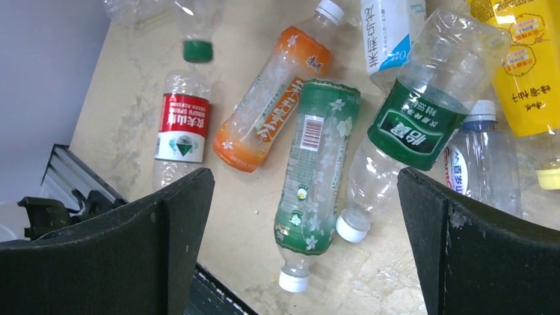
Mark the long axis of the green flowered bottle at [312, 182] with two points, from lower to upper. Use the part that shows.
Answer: [292, 292] and [330, 80]
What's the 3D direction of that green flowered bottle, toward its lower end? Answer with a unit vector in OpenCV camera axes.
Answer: (-0.18, 0.98, 0.05)
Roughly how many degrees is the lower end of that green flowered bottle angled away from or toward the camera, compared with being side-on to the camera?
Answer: 7° away
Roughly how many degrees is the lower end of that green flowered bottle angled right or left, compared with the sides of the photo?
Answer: 10° left
